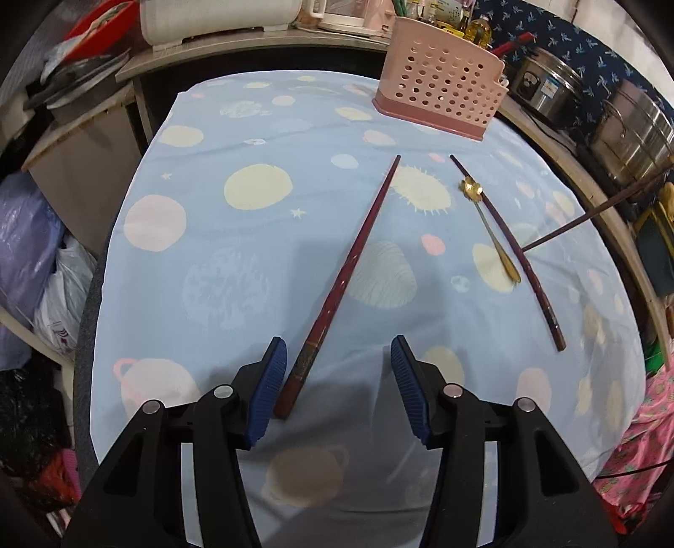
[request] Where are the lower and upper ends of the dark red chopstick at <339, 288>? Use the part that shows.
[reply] <277, 419> and <399, 155>
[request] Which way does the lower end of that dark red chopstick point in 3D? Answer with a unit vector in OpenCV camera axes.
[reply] x=-0.36, y=0.76, z=-0.54
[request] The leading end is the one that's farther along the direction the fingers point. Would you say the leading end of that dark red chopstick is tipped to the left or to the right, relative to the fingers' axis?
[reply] right
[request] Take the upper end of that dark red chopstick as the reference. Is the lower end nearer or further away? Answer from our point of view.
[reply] nearer
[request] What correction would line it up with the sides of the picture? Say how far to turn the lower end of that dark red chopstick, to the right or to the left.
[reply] turn it 25° right
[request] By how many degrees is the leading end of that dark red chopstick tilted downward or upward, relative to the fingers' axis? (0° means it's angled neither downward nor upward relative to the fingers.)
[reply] 39° up
